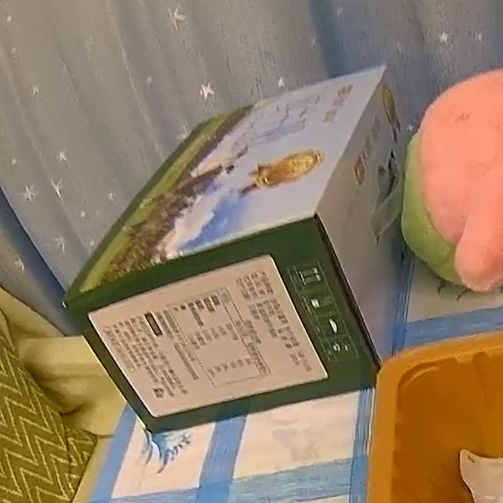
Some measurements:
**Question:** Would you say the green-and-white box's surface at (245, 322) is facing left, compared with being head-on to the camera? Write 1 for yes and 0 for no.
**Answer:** 1

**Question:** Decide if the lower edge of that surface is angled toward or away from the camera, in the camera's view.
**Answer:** Away

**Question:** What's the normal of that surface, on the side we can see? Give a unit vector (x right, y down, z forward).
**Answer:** (-0.28, 0.52, -0.81)

